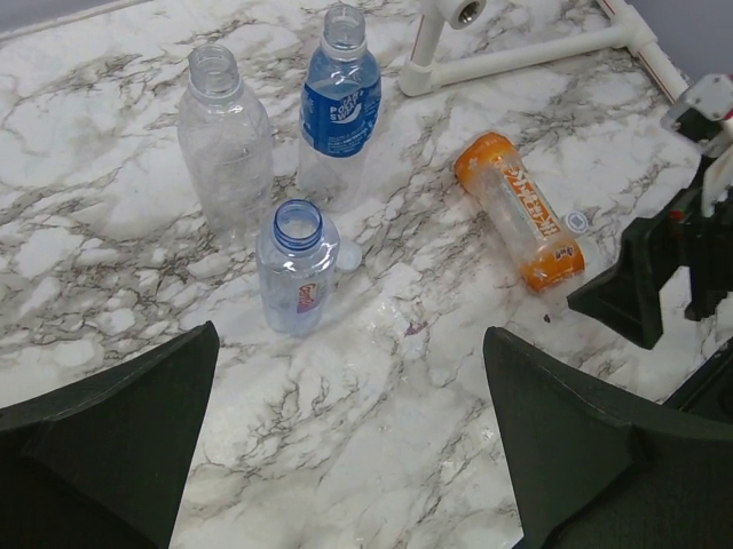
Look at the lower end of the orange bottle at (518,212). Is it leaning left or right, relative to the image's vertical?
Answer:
right
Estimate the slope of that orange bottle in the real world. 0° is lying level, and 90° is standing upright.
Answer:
3°
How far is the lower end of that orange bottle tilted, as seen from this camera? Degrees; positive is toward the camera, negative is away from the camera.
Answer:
15
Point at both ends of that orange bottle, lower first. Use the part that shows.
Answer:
(565,282) and (472,143)
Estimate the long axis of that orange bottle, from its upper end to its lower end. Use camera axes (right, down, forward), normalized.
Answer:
x=0.44, y=0.84, z=-0.30
